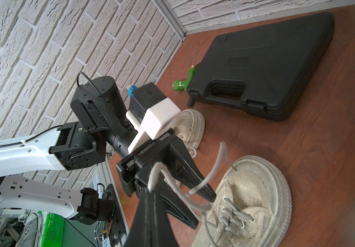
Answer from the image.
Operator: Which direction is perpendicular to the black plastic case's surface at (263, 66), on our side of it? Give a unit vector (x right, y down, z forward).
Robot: [-0.57, -0.41, -0.71]
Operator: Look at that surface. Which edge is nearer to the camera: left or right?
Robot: the right edge
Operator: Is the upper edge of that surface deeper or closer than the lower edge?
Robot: deeper
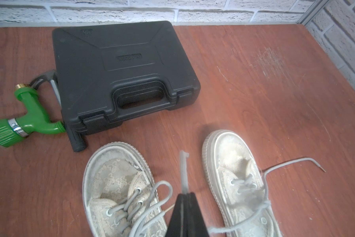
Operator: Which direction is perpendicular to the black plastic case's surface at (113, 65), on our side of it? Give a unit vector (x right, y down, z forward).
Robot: [0.12, -0.41, -0.90]
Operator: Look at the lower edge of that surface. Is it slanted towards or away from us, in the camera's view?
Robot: towards us
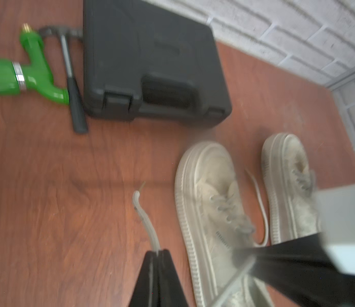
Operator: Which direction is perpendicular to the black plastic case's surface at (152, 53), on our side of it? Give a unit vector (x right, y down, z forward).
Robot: [0.48, -0.32, -0.82]
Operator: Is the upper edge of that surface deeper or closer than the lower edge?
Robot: deeper
